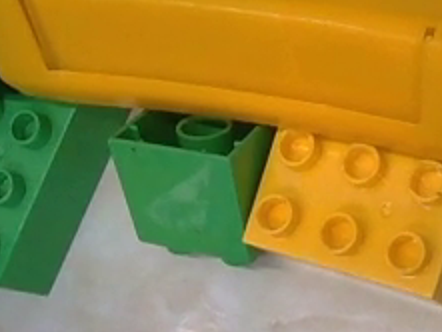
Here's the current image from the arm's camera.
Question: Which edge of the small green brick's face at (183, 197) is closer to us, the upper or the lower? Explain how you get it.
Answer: Normal (right, down, forward): x=-0.50, y=0.47, z=-0.73
Result: Upper

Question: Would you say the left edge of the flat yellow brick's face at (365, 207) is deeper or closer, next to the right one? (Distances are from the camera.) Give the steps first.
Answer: Normal (right, down, forward): x=-0.46, y=-0.26, z=-0.85
Result: Deeper

